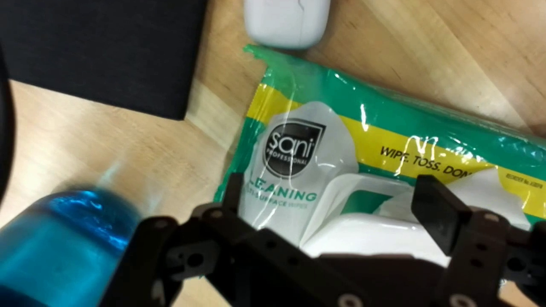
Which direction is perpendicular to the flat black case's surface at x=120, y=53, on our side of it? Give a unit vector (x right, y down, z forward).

[0.03, 0.32, -0.95]

